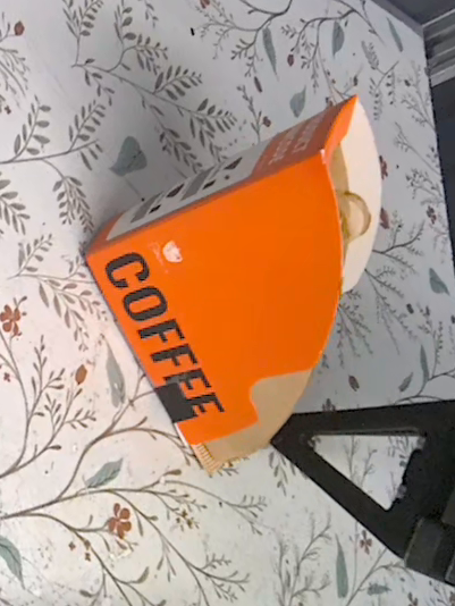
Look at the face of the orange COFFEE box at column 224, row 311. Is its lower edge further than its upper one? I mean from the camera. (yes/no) Yes.
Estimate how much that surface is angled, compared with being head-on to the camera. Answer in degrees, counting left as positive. 17
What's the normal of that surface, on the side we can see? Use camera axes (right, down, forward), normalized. x=-0.25, y=0.50, z=-0.83
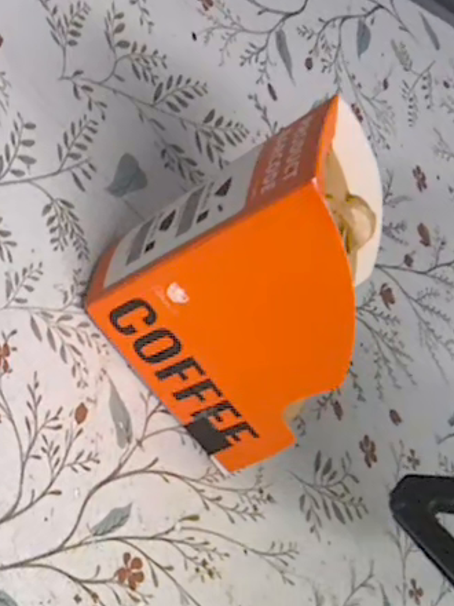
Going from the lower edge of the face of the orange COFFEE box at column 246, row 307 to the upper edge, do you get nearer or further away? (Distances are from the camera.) Nearer.
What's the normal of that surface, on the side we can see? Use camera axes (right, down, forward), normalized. x=-0.23, y=0.59, z=-0.78
